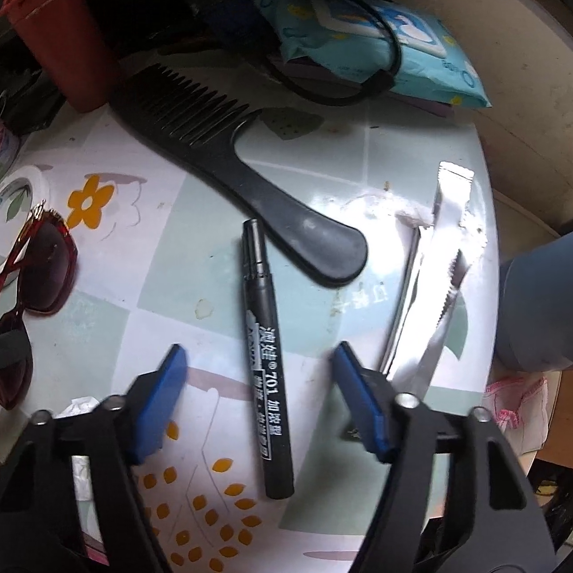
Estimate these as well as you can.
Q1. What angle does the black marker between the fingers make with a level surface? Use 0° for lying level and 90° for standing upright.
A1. 1 degree

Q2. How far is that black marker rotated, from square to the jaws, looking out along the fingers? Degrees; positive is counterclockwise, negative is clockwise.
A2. 7

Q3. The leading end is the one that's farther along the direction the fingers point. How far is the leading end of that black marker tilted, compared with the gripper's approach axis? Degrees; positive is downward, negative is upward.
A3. -63

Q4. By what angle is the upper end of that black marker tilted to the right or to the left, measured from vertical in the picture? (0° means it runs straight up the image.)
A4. left by 6 degrees

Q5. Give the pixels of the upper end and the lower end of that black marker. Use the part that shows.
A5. (250, 219) and (280, 500)

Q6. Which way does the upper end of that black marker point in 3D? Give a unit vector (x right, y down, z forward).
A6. (-0.12, -0.98, 0.18)

